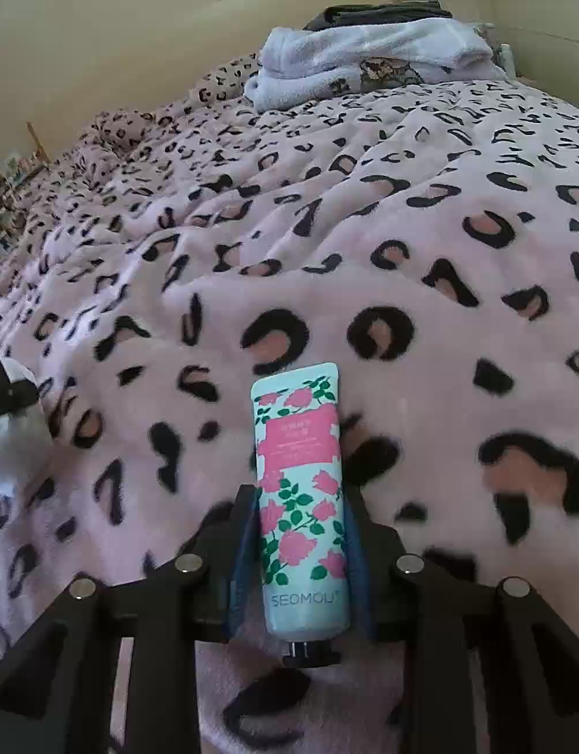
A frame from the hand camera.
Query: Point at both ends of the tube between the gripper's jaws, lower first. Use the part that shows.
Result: (308, 646) and (293, 365)
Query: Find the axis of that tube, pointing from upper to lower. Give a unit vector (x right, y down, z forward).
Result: [0.03, 0.72, -0.69]
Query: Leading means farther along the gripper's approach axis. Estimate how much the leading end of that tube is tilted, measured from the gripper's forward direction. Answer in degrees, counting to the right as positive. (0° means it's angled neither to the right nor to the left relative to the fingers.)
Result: -3
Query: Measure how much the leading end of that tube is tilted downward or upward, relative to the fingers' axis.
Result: Upward by 35 deg
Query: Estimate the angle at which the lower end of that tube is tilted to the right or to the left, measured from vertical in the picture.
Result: To the right by 3 deg
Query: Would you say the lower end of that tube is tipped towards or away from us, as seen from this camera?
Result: Towards us
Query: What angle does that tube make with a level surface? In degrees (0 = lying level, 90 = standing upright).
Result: 6 deg
